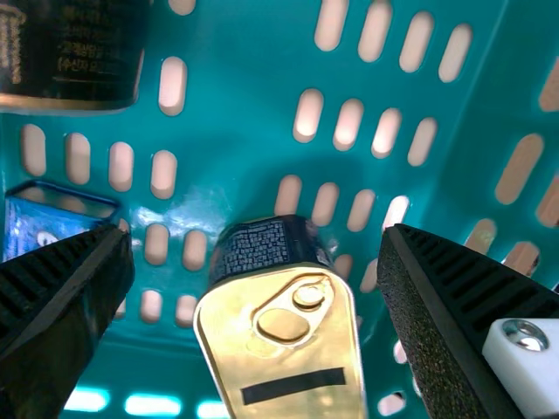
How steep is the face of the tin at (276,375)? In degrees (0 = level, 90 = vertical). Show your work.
Normal (right, down, forward): [0.08, 0.39, -0.92]
Up: [0.08, 0.39, -0.92]
Result: 0°
